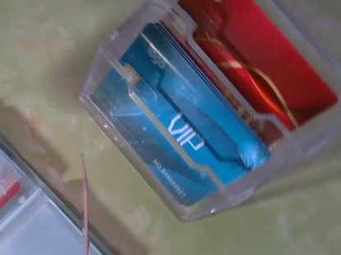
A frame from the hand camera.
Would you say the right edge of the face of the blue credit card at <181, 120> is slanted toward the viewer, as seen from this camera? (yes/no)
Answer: Yes.
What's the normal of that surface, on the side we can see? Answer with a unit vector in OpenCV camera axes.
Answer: [-0.35, 0.26, -0.90]
